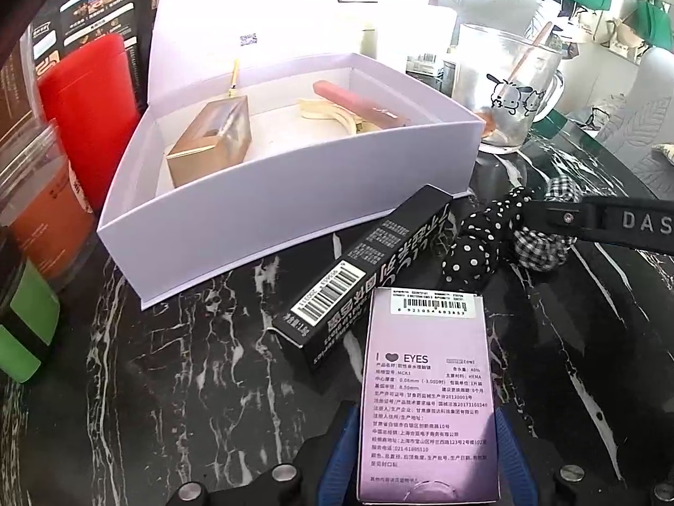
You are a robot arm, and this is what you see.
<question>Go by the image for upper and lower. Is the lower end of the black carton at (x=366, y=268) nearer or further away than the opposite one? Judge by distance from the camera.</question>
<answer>Nearer</answer>
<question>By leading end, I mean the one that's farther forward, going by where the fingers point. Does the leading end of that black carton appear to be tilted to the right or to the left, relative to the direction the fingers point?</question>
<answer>Right</answer>
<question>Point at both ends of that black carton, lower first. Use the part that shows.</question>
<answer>(x=291, y=351) and (x=446, y=190)</answer>
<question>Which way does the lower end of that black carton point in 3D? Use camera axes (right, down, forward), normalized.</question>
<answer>x=-0.64, y=0.59, z=-0.49</answer>
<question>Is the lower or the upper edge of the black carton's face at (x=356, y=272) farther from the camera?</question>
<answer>Upper</answer>
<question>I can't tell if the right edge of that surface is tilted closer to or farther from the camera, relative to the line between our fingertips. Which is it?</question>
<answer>Farther</answer>
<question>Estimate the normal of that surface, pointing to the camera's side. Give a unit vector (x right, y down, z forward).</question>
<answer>x=-0.03, y=-0.68, z=-0.73</answer>
